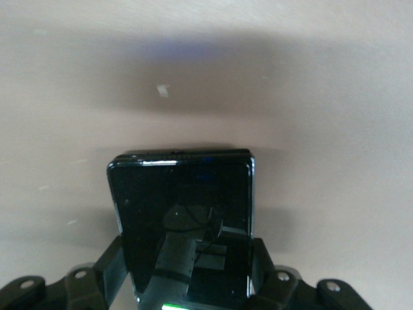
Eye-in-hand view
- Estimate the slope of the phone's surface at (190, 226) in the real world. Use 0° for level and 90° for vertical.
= 6 degrees
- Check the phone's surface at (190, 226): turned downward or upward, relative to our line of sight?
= down
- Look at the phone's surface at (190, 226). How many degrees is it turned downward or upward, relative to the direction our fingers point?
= 12 degrees down
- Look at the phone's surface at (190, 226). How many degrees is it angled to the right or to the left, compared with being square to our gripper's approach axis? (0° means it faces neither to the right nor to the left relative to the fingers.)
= 4 degrees left
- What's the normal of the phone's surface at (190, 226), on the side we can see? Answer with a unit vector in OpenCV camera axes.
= x=-0.07, y=0.32, z=-0.95
